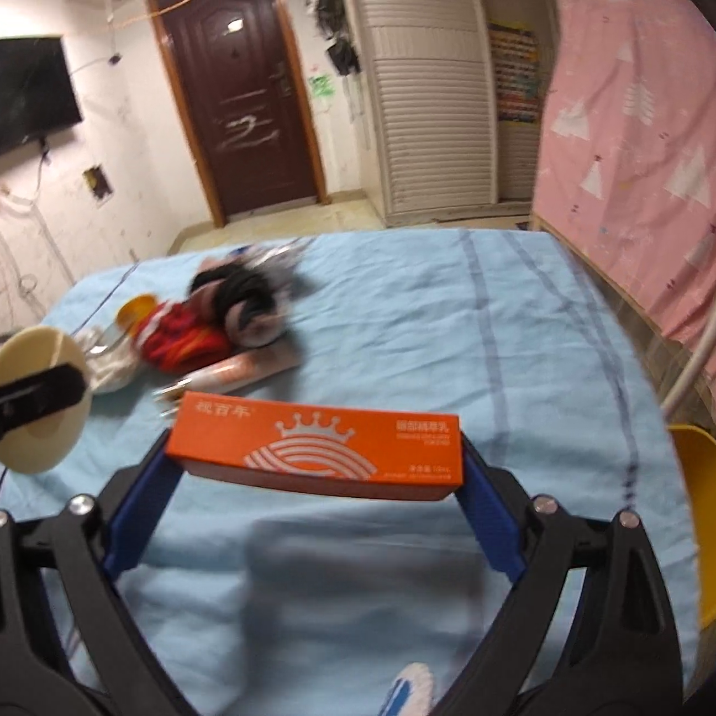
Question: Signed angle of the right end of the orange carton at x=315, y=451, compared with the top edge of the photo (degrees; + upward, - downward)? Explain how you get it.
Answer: Ends: right x=463, y=458; left x=169, y=430
Result: -5

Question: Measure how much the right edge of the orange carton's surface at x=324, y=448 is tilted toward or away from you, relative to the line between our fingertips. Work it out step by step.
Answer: Normal (right, down, forward): x=0.08, y=-0.58, z=-0.81
Line between the fingertips: x=0.99, y=0.00, z=0.13
Result: Toward by 2 degrees

